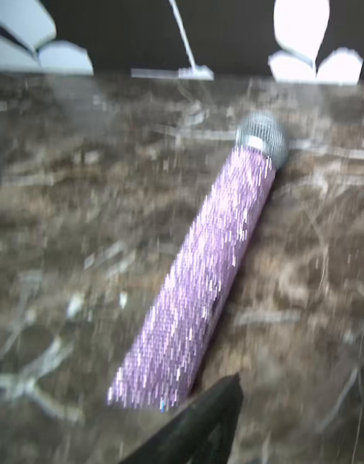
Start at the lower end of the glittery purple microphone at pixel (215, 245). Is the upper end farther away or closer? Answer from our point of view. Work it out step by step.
Ends: upper (275, 118); lower (140, 408)
Axis, lower to upper (right, down, forward): x=0.41, y=-0.82, z=0.40
Result: farther away
